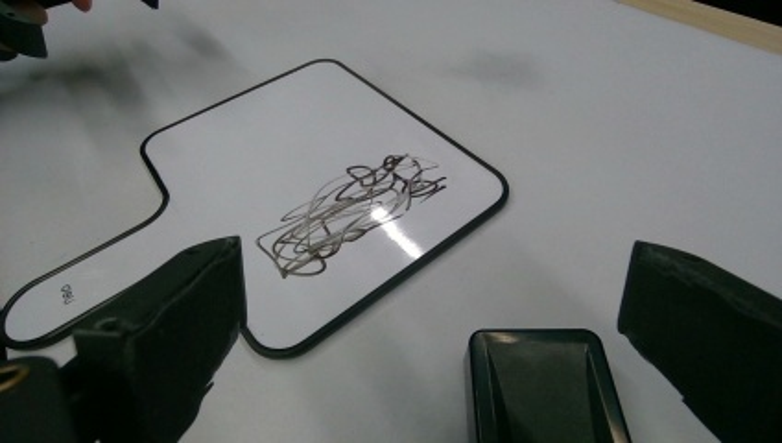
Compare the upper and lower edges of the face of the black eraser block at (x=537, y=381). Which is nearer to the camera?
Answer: Lower
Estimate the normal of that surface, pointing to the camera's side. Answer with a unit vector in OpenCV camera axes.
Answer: (-0.07, -0.62, -0.78)
